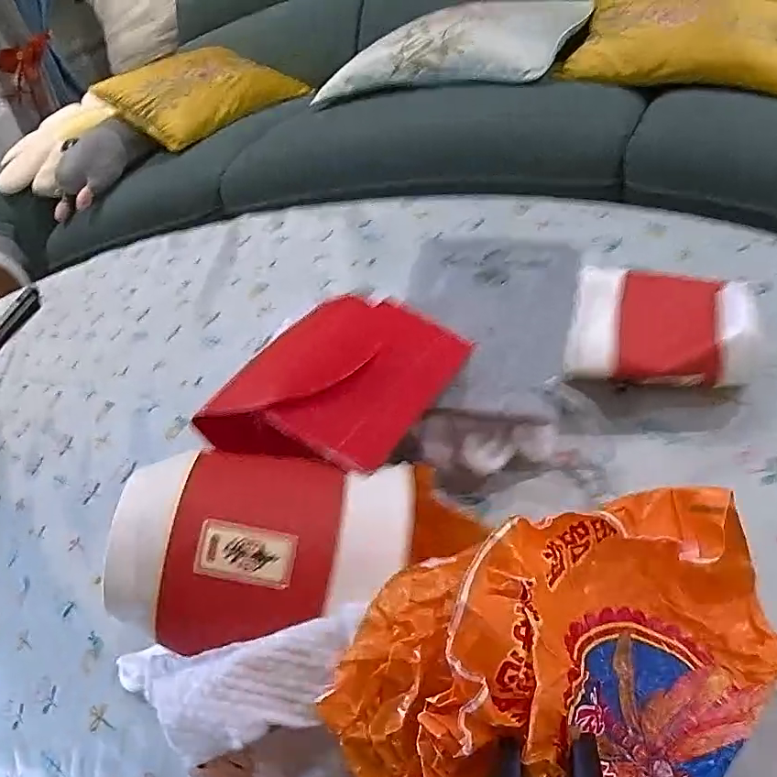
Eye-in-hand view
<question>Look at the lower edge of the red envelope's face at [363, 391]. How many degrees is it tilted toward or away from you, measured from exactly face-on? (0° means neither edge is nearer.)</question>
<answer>44° toward me</answer>
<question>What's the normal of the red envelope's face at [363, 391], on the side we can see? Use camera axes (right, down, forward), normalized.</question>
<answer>(0.29, -0.67, -0.68)</answer>
